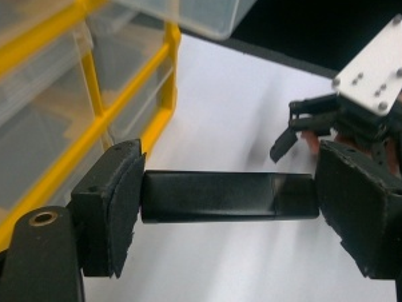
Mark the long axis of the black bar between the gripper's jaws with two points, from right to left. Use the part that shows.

column 317, row 197 and column 142, row 198

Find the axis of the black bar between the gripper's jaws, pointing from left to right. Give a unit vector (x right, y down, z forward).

(1.00, 0.01, 0.08)

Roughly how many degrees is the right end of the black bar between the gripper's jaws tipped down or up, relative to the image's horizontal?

0°

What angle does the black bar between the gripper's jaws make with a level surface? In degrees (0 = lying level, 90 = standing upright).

3°

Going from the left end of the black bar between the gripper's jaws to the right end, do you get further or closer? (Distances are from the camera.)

further

